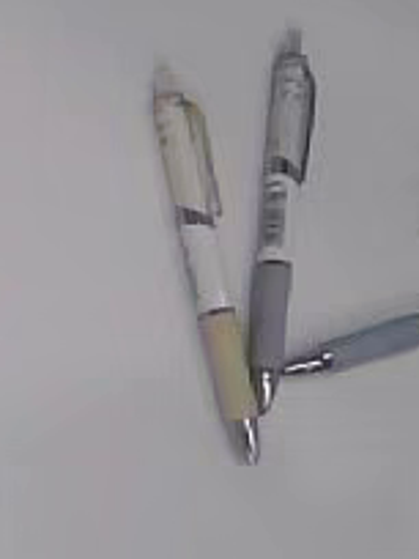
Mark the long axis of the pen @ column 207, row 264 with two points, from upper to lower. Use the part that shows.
column 166, row 65 and column 248, row 462
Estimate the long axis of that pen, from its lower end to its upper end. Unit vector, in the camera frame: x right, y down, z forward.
(-0.19, -0.94, 0.29)
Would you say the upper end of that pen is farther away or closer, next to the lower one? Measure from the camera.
Farther away.
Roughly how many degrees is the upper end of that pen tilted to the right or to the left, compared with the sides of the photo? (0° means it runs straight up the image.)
Left by 12 degrees.
